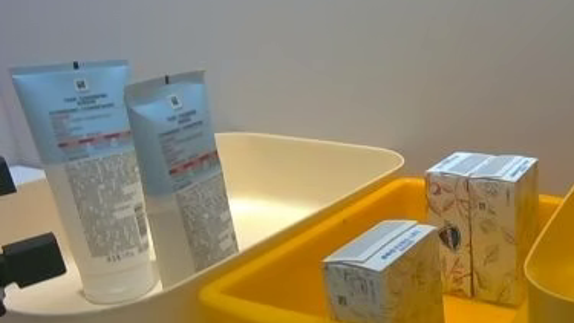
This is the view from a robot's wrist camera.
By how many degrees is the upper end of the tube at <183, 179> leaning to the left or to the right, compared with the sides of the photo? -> 10° left
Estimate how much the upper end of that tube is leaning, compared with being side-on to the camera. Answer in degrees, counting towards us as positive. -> 5
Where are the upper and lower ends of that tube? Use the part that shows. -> <165, 73> and <201, 280>
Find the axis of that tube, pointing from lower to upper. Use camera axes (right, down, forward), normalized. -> x=-0.12, y=-0.99, z=-0.07
